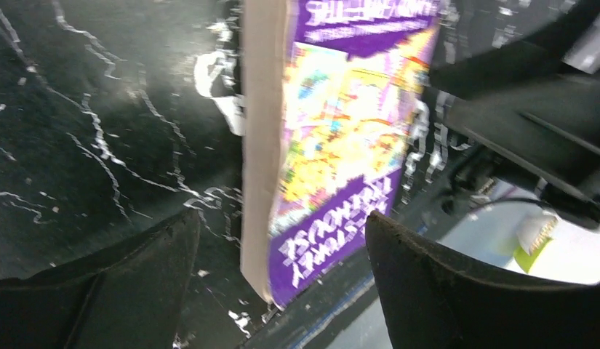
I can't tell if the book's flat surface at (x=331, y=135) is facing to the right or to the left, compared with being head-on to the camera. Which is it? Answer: right
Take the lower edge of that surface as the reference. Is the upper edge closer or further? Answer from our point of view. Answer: closer
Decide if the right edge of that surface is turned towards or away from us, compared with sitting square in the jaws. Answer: away
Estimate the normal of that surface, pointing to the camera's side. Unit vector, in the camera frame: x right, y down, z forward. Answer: [0.65, 0.39, -0.65]
